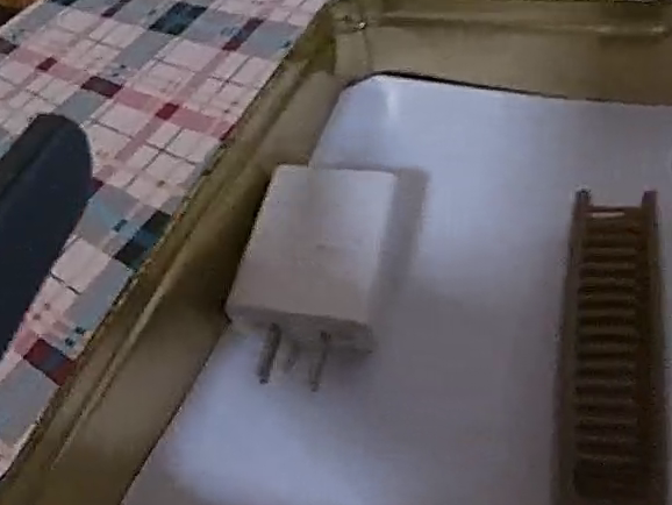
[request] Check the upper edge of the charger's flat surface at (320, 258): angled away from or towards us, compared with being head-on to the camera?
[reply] away
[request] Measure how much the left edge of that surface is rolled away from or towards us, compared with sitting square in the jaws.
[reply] 9 degrees away
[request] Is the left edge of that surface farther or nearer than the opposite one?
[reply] farther
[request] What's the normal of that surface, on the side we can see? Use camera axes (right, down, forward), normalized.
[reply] [-0.18, -0.54, -0.82]
